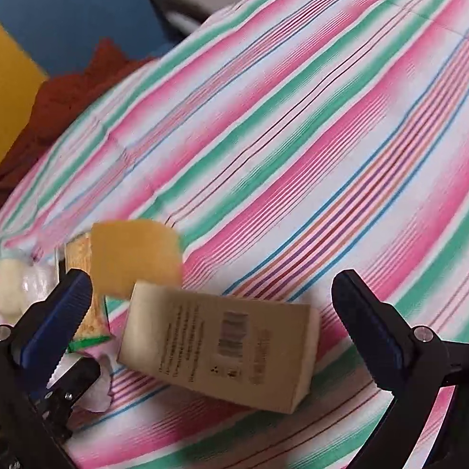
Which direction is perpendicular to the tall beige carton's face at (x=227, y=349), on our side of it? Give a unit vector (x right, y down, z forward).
(-0.36, -0.31, -0.88)
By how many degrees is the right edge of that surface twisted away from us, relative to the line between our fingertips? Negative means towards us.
-26
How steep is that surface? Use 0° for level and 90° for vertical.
2 degrees
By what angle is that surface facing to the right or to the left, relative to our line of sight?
Left by 22 degrees
